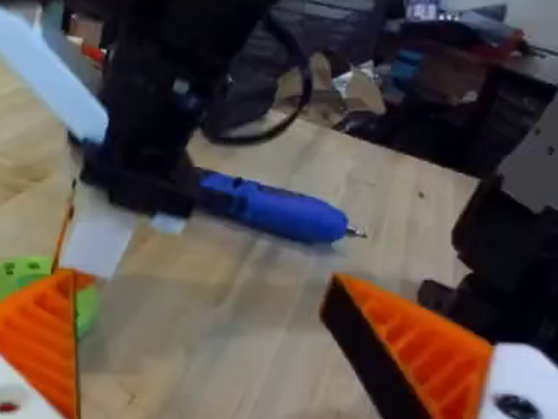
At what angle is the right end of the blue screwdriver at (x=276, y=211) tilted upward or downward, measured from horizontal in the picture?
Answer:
17° down
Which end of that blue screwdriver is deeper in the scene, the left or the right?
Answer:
right
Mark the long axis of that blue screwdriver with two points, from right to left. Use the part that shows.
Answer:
(x=365, y=238) and (x=194, y=187)
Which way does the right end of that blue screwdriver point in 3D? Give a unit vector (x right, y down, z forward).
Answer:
(0.94, 0.31, 0.15)
